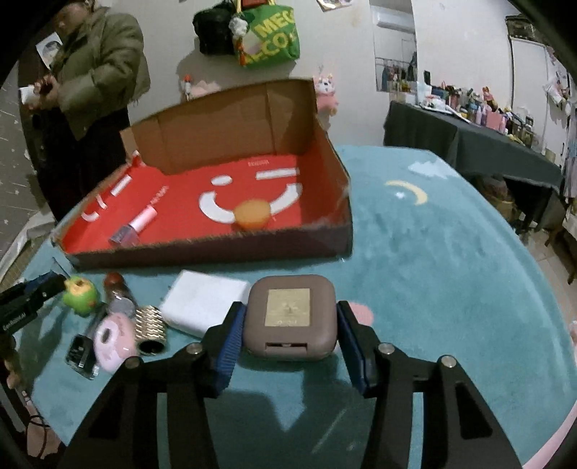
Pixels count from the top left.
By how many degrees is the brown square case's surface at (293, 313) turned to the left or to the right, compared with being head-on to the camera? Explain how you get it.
Normal (right, down, forward): x=-0.13, y=-0.74, z=-0.66
Result: Left by 7°.
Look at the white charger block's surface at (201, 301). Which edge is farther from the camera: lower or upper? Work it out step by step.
Normal (right, down, forward): x=-0.11, y=-0.75, z=-0.65
Result: Upper.
